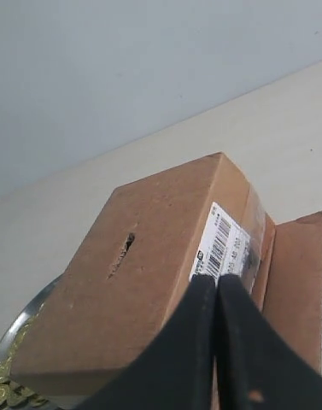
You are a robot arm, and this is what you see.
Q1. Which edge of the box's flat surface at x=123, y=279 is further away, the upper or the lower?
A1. upper

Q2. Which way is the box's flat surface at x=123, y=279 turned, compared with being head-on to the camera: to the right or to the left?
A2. left

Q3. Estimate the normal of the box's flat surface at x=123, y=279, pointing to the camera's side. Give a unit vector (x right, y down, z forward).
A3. [-0.57, -0.68, -0.45]

